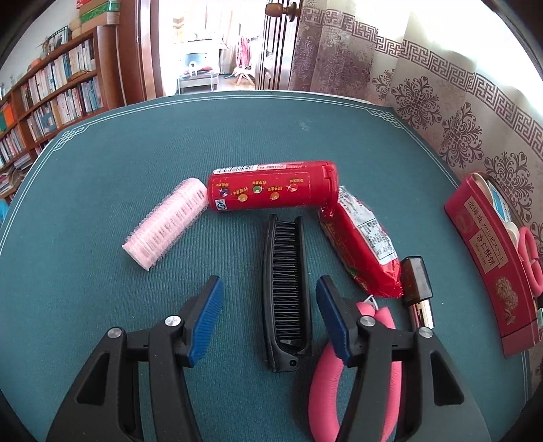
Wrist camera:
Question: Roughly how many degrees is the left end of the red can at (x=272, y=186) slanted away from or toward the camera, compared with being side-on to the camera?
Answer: 5 degrees away

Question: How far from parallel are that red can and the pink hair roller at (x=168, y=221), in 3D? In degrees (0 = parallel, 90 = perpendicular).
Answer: 65 degrees

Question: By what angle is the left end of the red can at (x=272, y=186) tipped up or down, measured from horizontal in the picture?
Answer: 4 degrees down

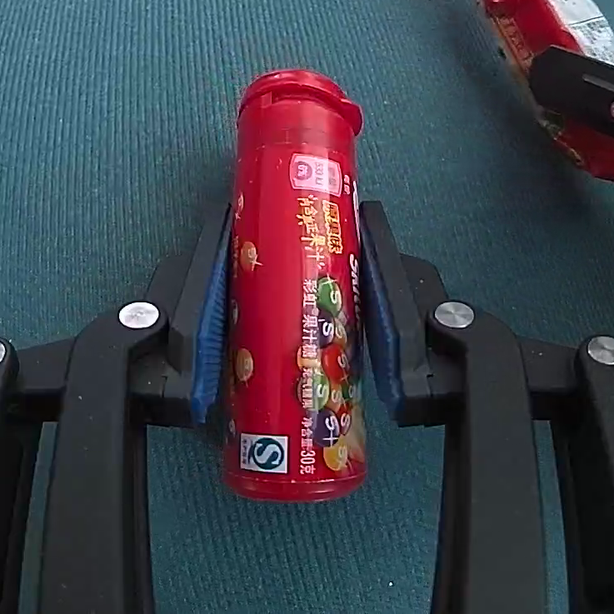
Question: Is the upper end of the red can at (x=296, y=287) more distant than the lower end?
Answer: yes

